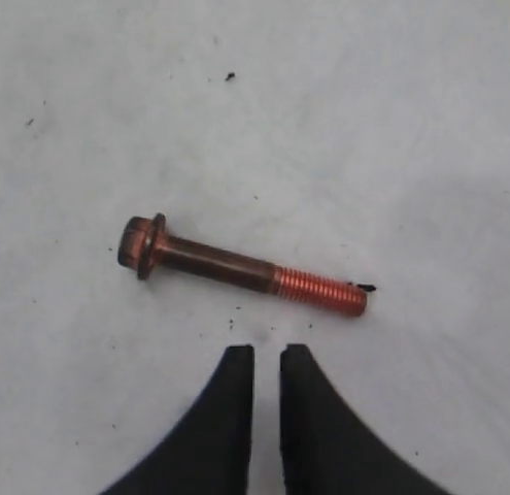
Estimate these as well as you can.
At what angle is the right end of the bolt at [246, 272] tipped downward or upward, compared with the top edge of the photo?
downward by 14 deg

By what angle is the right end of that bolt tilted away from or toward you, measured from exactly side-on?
away from me by 2 deg

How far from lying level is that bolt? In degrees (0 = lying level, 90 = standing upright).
3 deg

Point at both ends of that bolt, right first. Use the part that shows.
[371, 304] and [120, 240]

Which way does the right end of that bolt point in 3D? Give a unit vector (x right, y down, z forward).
(0.97, 0.25, 0.04)

